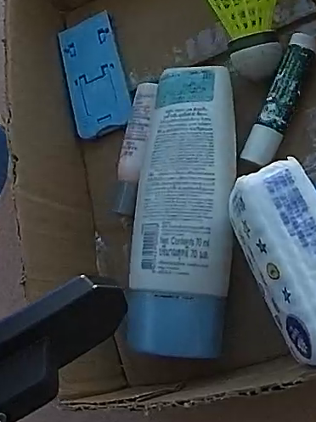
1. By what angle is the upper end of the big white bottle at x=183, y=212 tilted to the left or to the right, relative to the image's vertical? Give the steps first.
Ends: upper x=197, y=65; lower x=168, y=356
Result: 6° to the right
